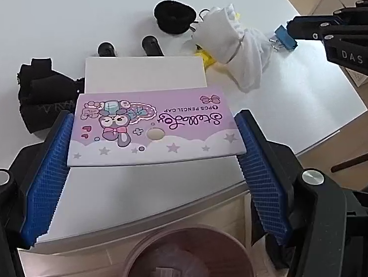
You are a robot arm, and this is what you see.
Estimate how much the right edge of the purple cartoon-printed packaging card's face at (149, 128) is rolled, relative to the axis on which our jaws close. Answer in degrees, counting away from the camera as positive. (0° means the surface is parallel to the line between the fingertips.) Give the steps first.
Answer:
Normal (right, down, forward): (0.08, -0.64, -0.77)
Line between the fingertips: (0.99, -0.01, 0.11)
Result: 0
